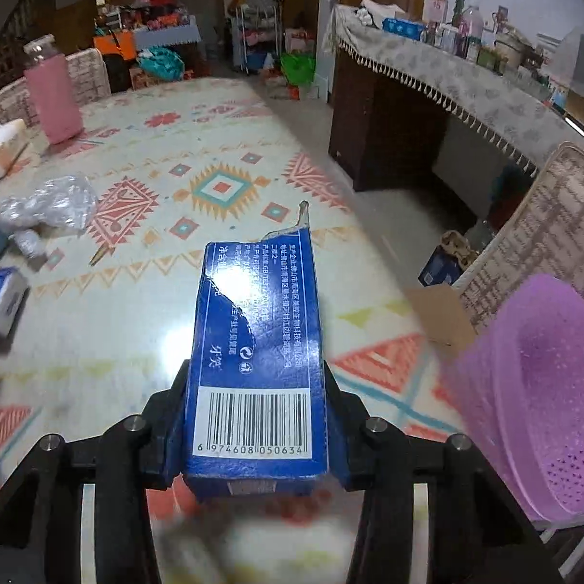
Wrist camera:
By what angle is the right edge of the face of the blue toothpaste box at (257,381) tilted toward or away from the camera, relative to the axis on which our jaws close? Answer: Toward the camera by 3 degrees.
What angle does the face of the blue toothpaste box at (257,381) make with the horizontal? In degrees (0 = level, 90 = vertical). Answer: 3 degrees.
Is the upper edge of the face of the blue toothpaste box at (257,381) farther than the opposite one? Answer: Yes.
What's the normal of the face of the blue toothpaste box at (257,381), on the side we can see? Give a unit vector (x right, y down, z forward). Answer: (0.05, -0.60, -0.79)
